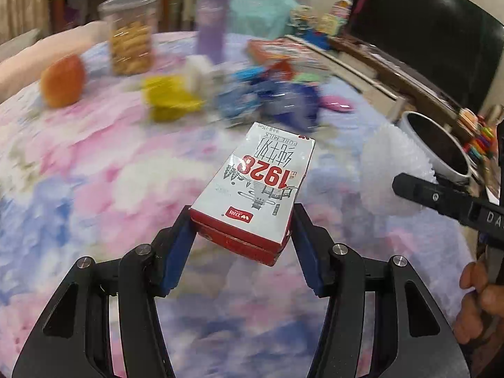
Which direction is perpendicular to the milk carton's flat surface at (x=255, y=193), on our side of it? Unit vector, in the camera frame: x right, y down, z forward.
[0.06, -0.61, -0.79]
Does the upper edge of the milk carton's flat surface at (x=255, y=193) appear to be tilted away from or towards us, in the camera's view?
Away
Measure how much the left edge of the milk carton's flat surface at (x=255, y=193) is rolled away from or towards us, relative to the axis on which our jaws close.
Towards by 1°
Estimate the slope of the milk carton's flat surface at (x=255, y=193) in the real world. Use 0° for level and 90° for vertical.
6°
